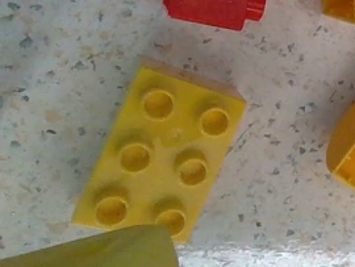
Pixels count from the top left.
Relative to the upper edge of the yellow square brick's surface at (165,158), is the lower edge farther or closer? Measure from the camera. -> Farther.
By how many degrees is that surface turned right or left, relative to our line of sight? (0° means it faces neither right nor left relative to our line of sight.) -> Right by 4°.
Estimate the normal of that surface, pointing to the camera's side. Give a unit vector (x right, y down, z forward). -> [0.08, 0.27, -0.96]
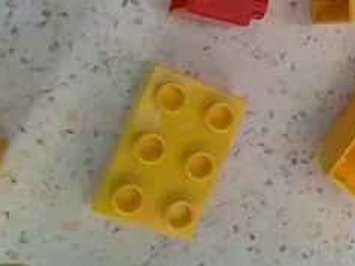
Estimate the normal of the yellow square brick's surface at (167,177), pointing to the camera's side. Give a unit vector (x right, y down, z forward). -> [0.20, 0.12, -0.97]
